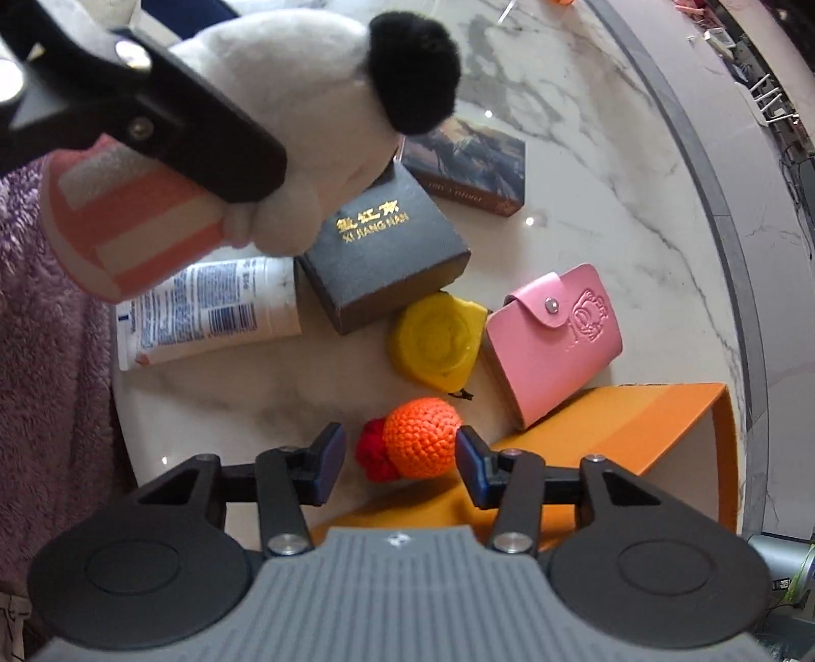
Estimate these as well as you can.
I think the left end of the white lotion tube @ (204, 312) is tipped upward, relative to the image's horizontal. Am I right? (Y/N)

N

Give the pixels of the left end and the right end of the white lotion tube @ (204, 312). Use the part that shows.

(112, 341) and (298, 285)

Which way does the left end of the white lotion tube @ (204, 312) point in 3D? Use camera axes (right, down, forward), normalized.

[-0.97, 0.22, -0.06]

